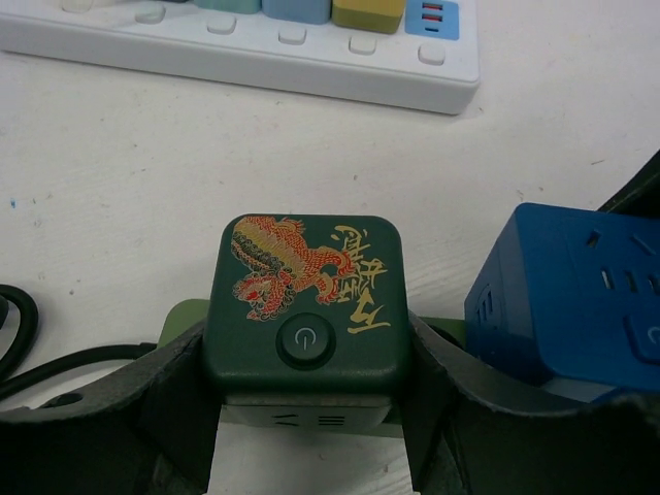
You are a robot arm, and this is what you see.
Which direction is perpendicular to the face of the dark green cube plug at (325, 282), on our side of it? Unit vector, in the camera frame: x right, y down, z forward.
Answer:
(0.01, -0.49, -0.87)
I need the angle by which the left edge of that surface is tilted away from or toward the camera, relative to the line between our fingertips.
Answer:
1° toward
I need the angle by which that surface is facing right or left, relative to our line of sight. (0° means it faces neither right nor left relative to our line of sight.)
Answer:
0°
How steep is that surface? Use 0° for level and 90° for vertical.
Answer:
9°
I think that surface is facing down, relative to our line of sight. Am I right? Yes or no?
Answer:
no
